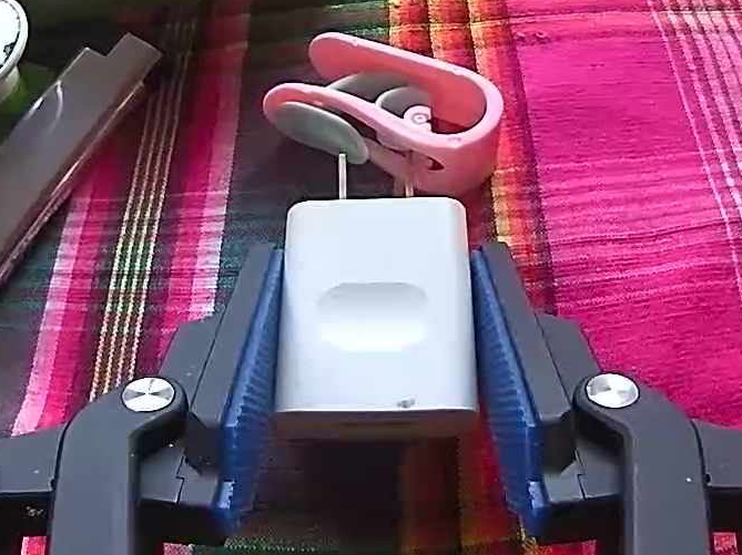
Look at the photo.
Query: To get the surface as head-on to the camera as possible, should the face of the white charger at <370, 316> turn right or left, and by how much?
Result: Turn it right by 3 deg.
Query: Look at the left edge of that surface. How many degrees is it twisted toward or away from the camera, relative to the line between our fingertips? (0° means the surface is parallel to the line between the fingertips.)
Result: Away by 3 deg.
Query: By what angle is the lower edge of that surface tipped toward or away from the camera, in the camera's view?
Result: Toward by 19 deg.
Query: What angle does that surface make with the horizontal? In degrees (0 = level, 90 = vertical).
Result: 3 deg.
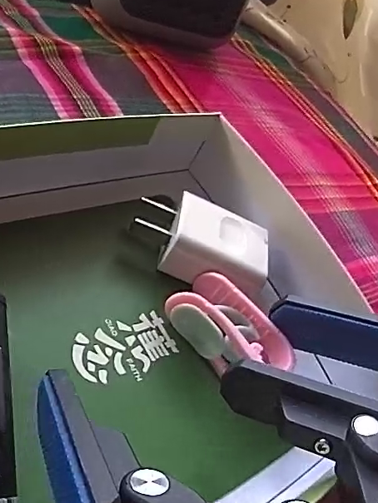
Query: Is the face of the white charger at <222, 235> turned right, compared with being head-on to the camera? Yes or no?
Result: Yes.
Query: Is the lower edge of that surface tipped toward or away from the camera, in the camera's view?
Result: Toward.
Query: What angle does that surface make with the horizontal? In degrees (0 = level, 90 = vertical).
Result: 2 deg.
